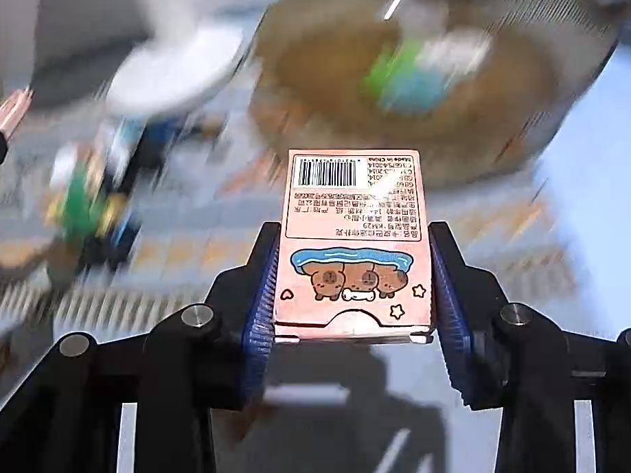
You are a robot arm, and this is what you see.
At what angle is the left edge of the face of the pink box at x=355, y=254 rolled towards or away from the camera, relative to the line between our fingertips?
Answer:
1° away from the camera
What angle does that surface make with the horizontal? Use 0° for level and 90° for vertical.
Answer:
12°
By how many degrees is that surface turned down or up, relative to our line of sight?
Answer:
22° up
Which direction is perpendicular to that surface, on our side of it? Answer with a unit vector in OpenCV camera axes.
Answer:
(-0.08, -0.41, -0.91)
